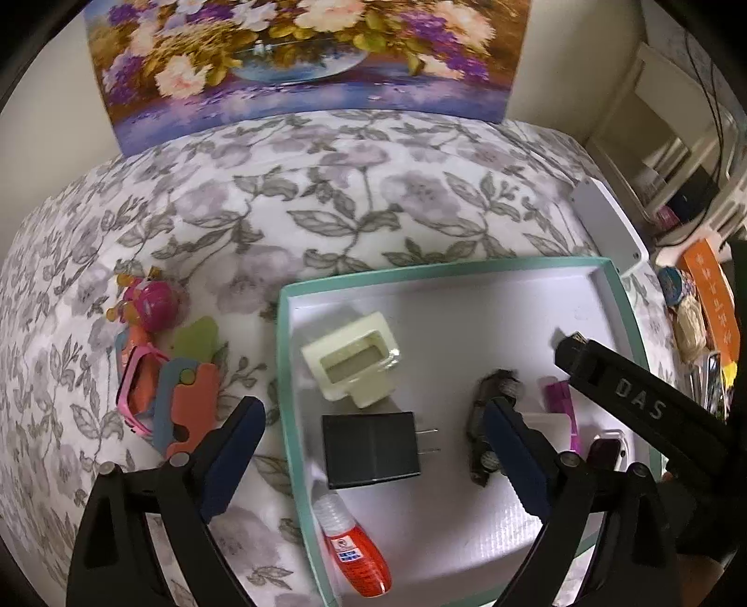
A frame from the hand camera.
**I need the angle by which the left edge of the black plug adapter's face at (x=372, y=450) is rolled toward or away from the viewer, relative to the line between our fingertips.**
toward the viewer by 5°

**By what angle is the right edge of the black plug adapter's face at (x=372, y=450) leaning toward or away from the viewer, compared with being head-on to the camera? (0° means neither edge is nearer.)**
away from the viewer by 6°

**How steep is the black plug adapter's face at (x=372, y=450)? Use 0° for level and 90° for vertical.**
3°

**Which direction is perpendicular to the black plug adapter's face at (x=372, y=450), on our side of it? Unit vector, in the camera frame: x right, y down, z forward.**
x=0.11, y=-0.41, z=-0.91

